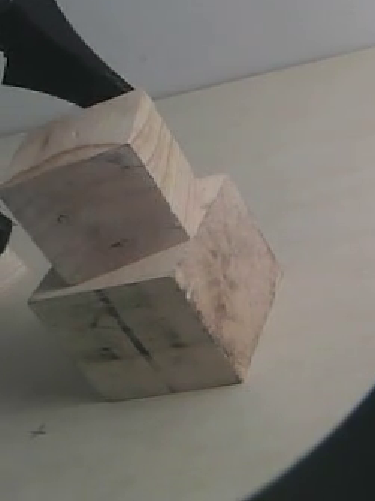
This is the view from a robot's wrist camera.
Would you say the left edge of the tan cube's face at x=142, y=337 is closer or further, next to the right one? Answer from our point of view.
further
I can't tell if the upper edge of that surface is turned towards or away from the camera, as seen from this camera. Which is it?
towards the camera
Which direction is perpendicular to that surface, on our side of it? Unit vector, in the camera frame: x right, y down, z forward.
x=-0.34, y=0.66, z=-0.67
